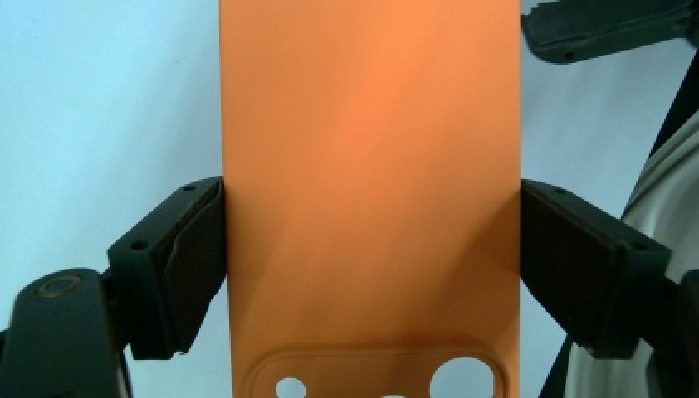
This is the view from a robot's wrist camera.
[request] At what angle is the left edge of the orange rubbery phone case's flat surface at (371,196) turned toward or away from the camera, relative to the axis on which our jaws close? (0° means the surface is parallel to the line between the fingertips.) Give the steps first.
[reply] Normal (right, down, forward): (0.03, 0.05, -1.00)
Line between the fingertips: (1.00, 0.00, 0.01)
Result: 1° toward
